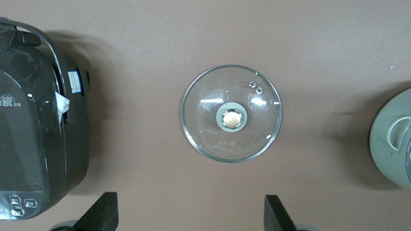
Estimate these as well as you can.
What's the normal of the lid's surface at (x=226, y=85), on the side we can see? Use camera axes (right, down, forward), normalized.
[-0.05, 0.19, -0.98]
